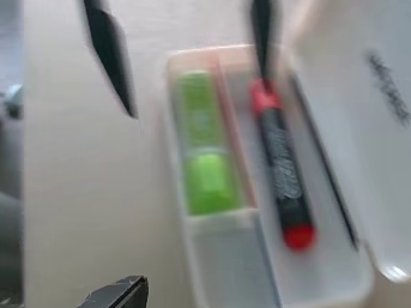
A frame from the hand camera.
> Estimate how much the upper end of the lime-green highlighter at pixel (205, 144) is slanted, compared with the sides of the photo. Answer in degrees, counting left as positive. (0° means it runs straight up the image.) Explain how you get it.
Ends: upper (194, 70); lower (215, 212)
Result: 8
